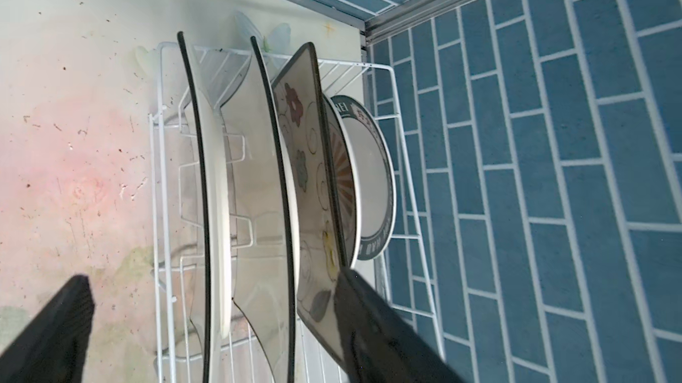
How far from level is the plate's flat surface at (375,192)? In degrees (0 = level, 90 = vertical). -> 72°
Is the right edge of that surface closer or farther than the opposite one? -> closer
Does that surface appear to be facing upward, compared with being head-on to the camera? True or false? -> false
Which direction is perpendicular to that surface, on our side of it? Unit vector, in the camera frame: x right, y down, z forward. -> (-0.87, 0.08, -0.49)
